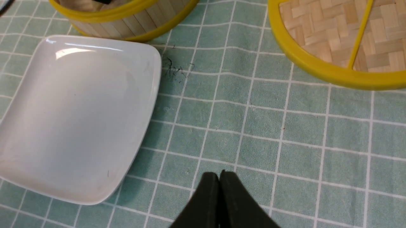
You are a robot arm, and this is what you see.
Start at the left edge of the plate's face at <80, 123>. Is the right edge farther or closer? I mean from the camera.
closer
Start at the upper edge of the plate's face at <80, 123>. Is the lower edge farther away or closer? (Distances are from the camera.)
closer
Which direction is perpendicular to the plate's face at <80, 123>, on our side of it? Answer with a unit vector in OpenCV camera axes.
x=-0.29, y=-0.35, z=-0.89
